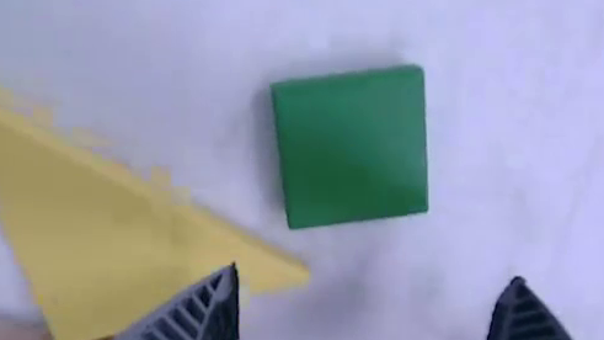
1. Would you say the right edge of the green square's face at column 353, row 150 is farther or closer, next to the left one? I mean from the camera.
Farther.
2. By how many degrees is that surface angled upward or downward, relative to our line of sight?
Down by 17°.
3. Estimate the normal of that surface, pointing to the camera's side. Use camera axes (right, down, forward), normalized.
x=0.08, y=0.32, z=-0.95
